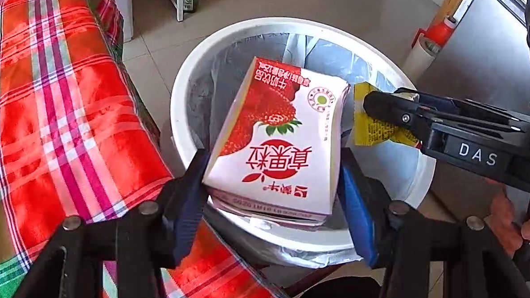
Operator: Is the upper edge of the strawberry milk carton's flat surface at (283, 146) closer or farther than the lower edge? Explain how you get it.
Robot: Normal (right, down, forward): x=0.01, y=-0.45, z=-0.90
Result: Farther.
